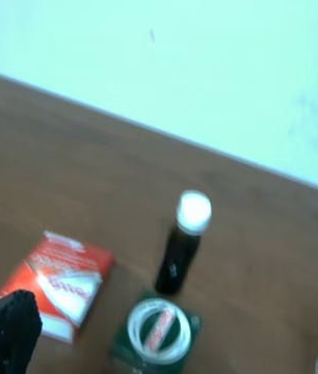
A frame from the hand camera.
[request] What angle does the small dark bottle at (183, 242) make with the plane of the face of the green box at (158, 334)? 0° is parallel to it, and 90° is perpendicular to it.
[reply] 77 degrees
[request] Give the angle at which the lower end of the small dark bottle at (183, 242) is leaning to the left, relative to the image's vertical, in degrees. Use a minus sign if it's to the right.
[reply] 19
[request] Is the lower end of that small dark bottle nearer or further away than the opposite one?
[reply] further away
